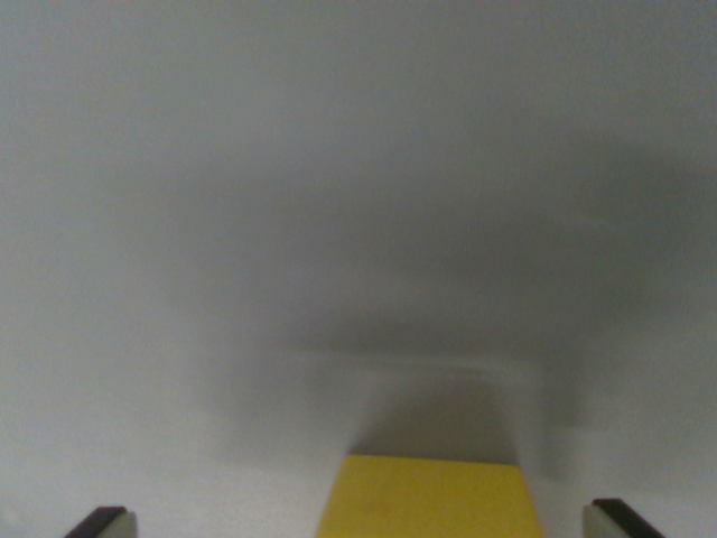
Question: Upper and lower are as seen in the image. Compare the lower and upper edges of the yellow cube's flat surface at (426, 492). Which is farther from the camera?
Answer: the upper edge

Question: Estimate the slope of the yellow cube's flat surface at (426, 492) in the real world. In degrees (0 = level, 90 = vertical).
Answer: 89 degrees

